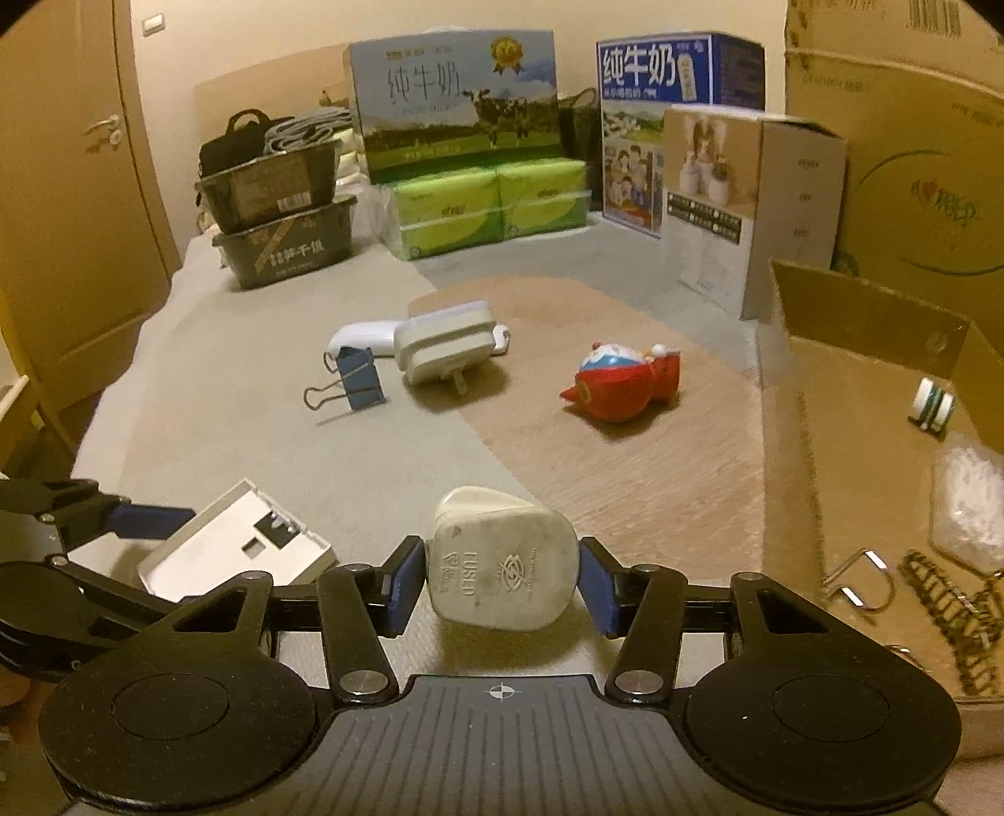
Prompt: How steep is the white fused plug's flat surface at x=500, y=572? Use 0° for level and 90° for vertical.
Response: 54 degrees.

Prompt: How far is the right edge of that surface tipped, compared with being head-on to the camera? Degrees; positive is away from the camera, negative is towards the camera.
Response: 4

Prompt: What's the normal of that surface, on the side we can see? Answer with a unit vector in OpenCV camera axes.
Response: [0.06, 0.01, -1.00]

